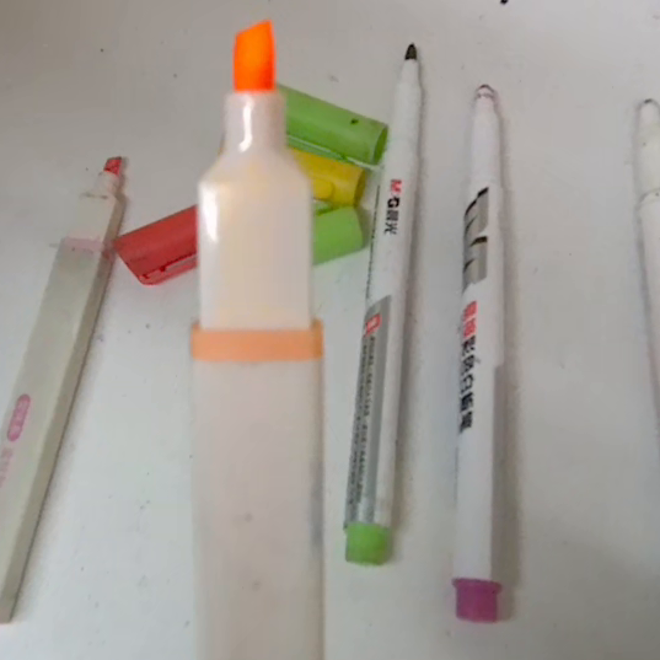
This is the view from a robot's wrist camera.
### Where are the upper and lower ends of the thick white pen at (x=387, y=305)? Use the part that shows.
(x=411, y=44) and (x=363, y=563)

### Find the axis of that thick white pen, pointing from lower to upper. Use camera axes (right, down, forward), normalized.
x=0.12, y=-0.93, z=0.35

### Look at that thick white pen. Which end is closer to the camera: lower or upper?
Lower.

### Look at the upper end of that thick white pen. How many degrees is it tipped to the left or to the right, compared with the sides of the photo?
Right by 5 deg.

